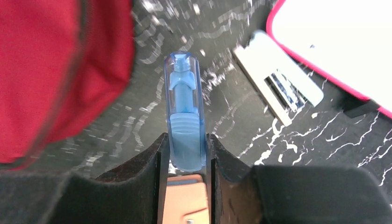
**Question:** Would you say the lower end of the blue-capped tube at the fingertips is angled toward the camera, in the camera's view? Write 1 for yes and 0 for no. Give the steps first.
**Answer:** Ends: lower 190,171; upper 180,51
Axis, upper to lower (right, down, forward): x=0.07, y=0.98, z=0.16
Result: 0

